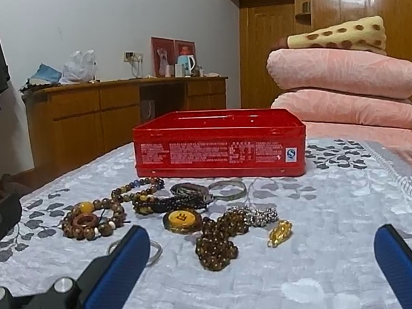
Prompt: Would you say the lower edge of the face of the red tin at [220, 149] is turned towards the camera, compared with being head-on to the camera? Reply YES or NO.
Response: NO

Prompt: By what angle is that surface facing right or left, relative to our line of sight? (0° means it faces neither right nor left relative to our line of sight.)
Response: Left by 6 degrees.

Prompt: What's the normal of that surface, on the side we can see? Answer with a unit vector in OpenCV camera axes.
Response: x=-0.15, y=0.25, z=-0.96

